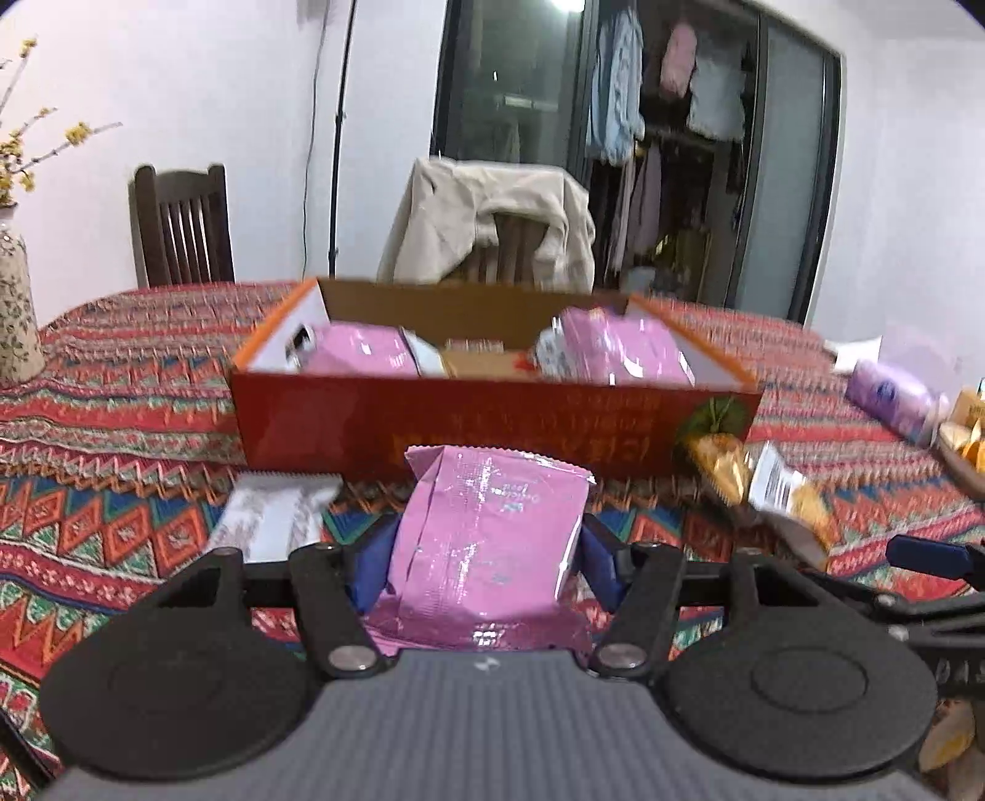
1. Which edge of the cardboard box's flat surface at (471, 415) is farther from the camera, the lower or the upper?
lower
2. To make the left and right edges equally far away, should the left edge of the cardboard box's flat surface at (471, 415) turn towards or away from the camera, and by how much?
turn it 7 degrees away from the camera
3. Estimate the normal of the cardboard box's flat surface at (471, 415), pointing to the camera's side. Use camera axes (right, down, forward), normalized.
x=0.14, y=0.52, z=-0.84
